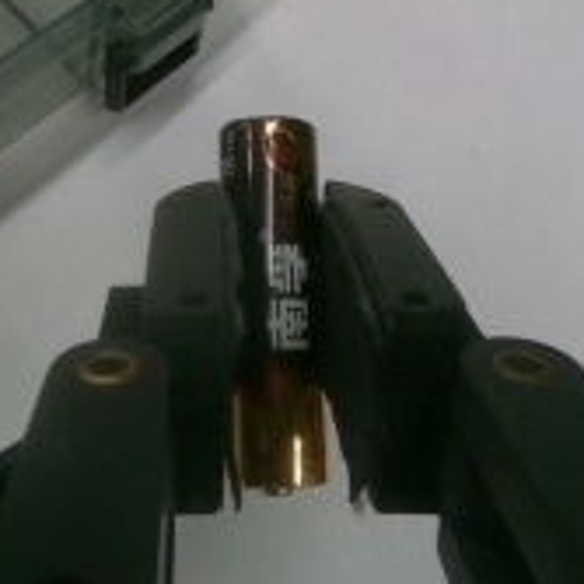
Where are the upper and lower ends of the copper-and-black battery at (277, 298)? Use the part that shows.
(270, 117) and (284, 491)
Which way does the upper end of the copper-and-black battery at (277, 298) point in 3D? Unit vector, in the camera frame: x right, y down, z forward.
[-0.04, -0.99, 0.15]
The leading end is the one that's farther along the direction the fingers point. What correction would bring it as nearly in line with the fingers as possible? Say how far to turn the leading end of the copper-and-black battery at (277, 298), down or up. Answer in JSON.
{"turn": "down", "degrees": 57}
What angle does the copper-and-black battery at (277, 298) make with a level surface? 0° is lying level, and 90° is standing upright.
4 degrees
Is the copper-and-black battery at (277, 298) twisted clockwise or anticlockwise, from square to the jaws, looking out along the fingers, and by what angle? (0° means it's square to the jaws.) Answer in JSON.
{"direction": "anticlockwise", "degrees": 1}
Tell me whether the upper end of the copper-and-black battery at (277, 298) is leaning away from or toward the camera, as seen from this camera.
away
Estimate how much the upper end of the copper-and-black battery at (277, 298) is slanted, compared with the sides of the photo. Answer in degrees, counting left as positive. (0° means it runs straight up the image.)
2
